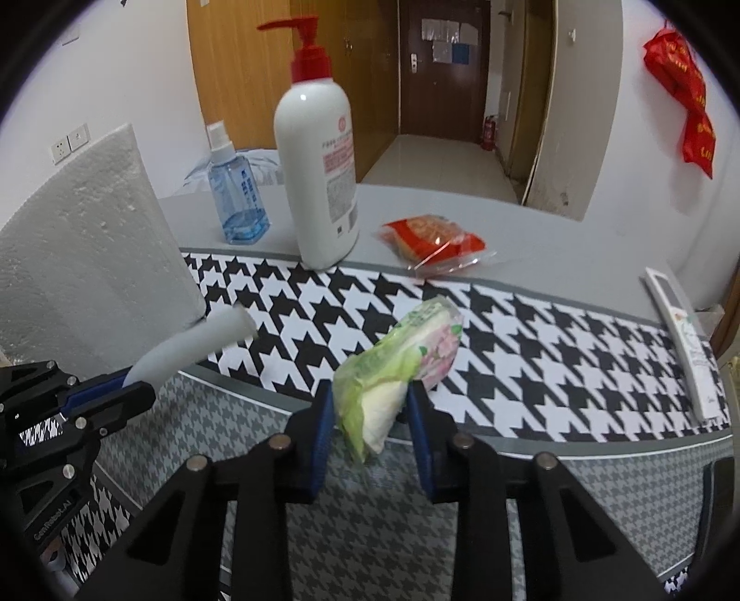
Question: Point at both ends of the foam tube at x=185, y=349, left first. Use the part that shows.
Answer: x=123, y=387 and x=251, y=313

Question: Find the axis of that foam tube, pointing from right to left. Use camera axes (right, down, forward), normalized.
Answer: x=-0.89, y=0.43, z=-0.15

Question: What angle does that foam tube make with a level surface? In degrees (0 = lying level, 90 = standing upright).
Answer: 9°.

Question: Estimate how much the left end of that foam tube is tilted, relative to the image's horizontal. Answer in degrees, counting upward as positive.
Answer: -30

